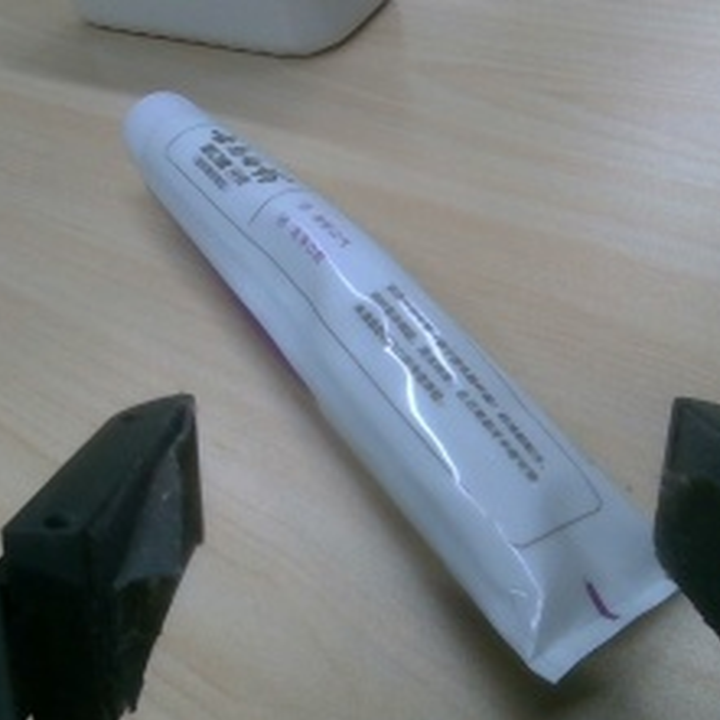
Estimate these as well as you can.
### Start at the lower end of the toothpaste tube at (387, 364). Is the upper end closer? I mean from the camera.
nope

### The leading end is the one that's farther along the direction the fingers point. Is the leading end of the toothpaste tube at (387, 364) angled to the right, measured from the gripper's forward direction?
nope

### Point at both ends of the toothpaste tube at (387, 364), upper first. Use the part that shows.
(144, 96) and (628, 631)

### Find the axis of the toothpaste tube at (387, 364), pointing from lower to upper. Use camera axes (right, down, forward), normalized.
[-0.55, -0.63, 0.54]

